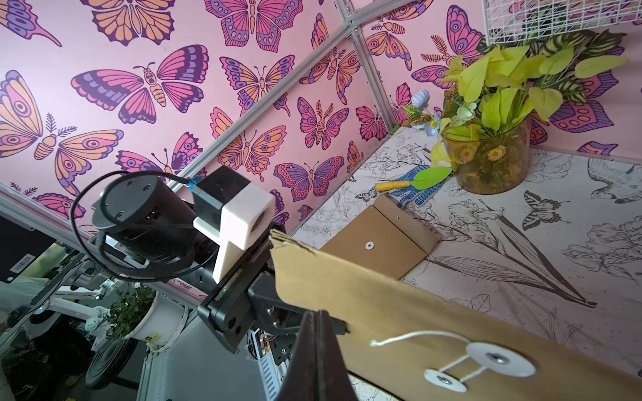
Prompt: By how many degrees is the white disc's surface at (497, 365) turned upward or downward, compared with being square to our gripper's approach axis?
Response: down by 18°

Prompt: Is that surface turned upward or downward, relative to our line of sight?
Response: down

